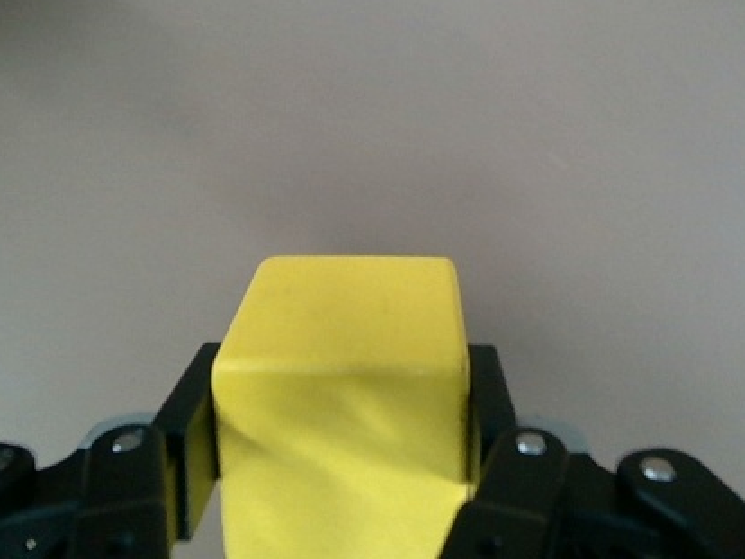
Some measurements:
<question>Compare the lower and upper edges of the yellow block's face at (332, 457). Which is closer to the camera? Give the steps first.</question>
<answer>Normal (right, down, forward): [-0.06, 0.36, -0.93]
Result: upper</answer>
